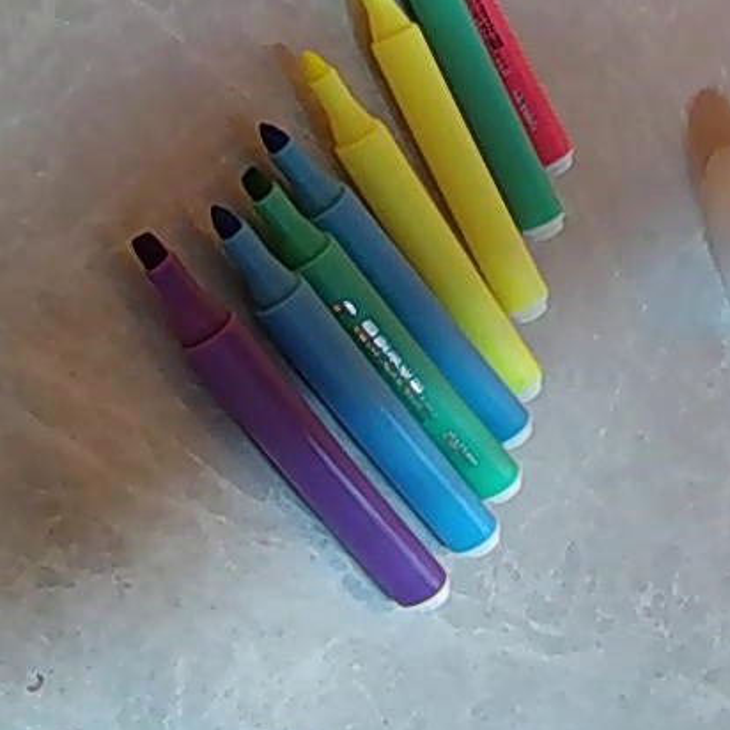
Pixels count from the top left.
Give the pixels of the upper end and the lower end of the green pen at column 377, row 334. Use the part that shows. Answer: column 246, row 171 and column 512, row 494
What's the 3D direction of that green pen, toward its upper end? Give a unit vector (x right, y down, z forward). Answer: [-0.57, -0.66, -0.49]
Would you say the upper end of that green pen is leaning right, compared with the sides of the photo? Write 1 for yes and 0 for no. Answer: 0
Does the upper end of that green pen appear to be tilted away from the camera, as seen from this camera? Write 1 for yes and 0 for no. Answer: 0
